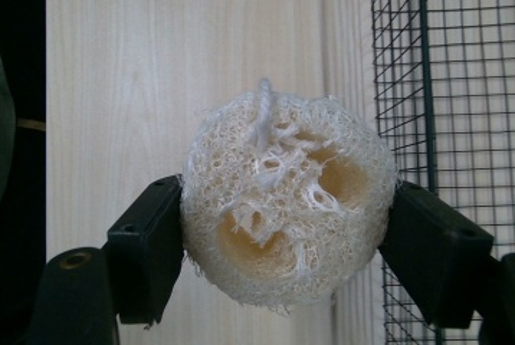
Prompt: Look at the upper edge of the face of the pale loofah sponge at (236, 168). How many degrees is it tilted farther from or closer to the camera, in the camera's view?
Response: closer by 13 degrees

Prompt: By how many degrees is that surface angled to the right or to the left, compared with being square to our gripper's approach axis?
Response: right by 1 degree

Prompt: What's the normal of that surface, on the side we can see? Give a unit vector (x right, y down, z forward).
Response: x=0.05, y=0.24, z=-0.97

